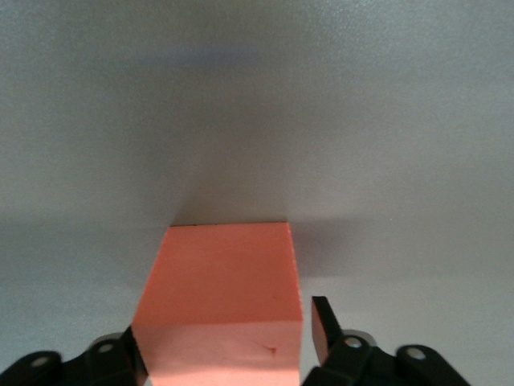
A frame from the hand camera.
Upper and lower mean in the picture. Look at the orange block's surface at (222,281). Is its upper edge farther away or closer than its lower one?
farther away
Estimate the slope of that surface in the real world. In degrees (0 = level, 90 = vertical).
89°
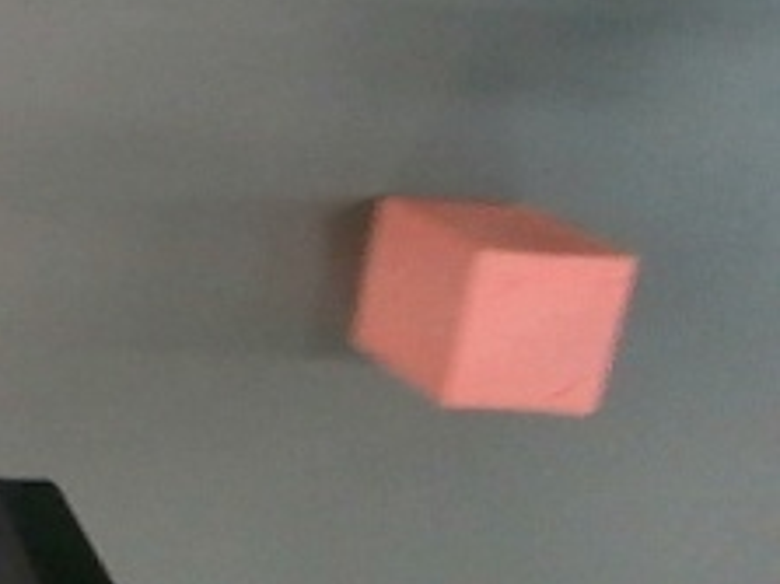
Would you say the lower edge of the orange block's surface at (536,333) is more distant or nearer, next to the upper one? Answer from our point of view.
more distant
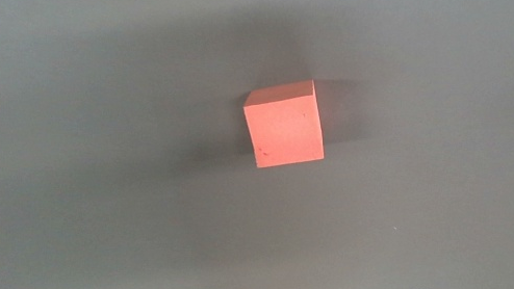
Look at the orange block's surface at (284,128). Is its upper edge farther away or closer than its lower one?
closer
